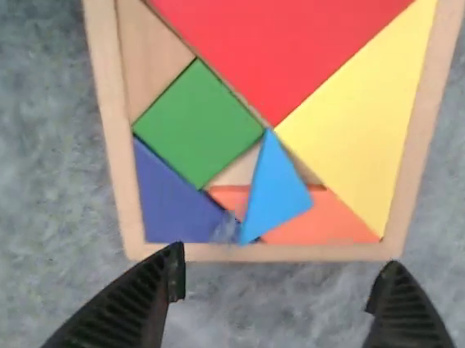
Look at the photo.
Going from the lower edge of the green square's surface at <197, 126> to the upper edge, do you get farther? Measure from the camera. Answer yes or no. No
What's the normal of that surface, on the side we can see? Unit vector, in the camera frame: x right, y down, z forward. x=0.01, y=0.41, z=-0.91
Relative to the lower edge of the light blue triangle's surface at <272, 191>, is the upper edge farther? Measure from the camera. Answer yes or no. No
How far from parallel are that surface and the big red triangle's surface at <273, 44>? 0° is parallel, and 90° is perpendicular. 1°
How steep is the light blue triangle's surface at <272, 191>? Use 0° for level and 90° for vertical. 1°
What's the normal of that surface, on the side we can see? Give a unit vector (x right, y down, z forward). x=0.04, y=0.40, z=-0.91
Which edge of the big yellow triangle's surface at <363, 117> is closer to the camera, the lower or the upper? The upper edge
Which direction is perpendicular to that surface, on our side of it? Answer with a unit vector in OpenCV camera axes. x=0.04, y=0.40, z=-0.91
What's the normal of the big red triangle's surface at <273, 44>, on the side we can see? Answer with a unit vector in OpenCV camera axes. x=0.04, y=0.40, z=-0.92
